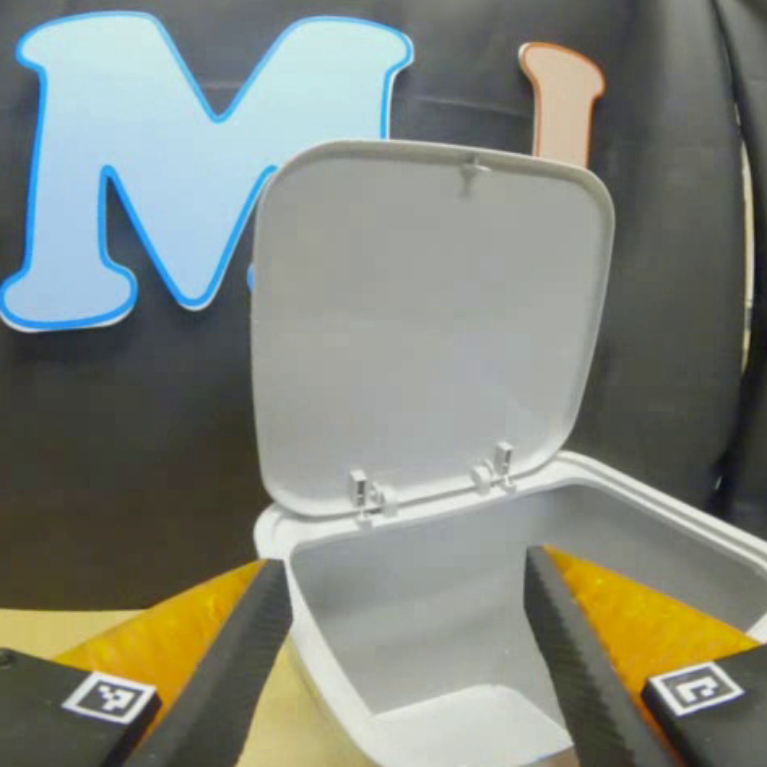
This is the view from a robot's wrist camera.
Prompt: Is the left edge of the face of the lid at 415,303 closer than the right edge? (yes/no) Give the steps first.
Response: Normal (right, down, forward): [0.39, 0.37, -0.84]
Result: Yes.

